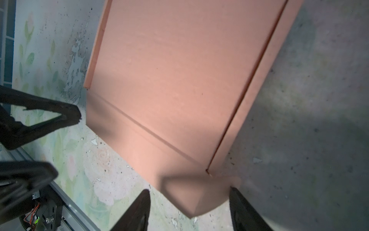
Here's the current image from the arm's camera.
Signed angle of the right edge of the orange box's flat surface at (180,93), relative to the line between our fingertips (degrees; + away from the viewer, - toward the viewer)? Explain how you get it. Normal (right, down, forward): x=-0.46, y=-0.01, z=-0.89
Line between the fingertips: x=1.00, y=0.00, z=-0.01
Result: -26
